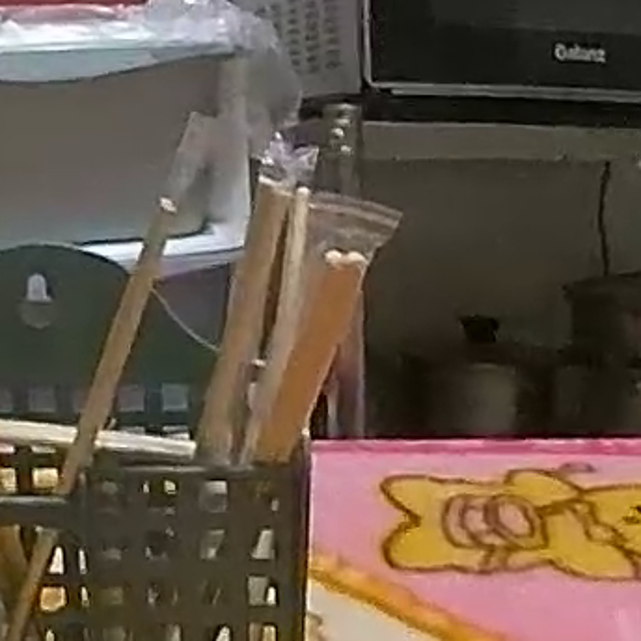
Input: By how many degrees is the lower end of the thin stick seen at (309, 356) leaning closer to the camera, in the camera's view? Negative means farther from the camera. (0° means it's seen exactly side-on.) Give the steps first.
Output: Ends: lower (266, 463); upper (352, 249)
Axis, upper to lower (right, down, forward): (-0.31, 0.78, 0.55)
Result: -36
